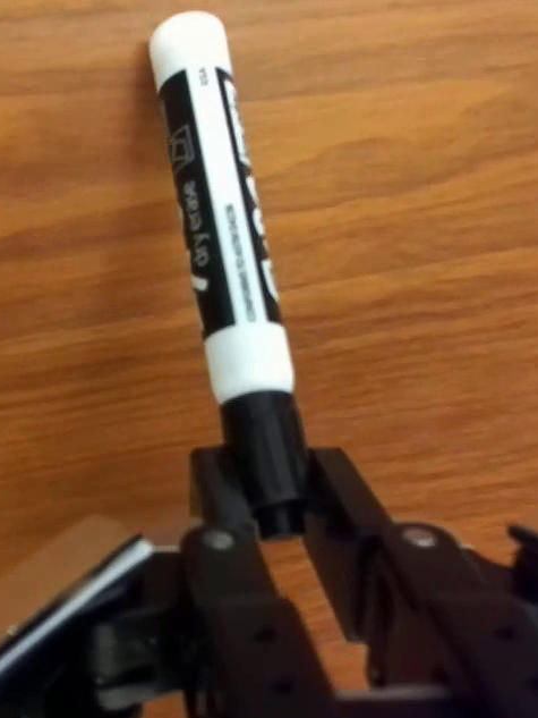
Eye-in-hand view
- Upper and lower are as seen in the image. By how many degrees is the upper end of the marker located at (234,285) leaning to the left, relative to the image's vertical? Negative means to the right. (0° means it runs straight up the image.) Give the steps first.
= Ends: upper (181,13); lower (282,535)
Result: 11
